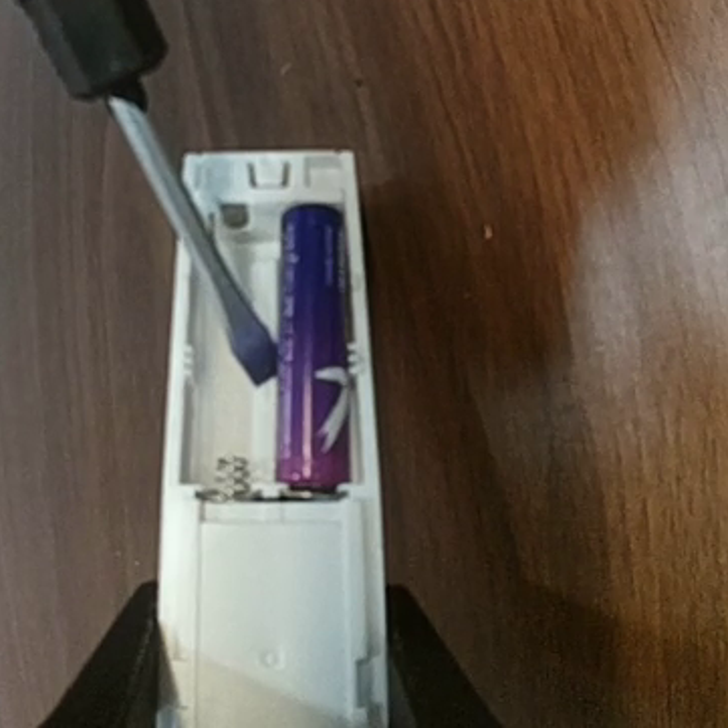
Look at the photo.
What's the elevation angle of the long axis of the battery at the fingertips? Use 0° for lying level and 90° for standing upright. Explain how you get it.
Ends: lower 312,491; upper 316,204
Axis, upper to lower (right, down, forward): [0.02, 0.94, -0.34]
Up: [-0.55, 0.04, -0.84]
Result: 18°.
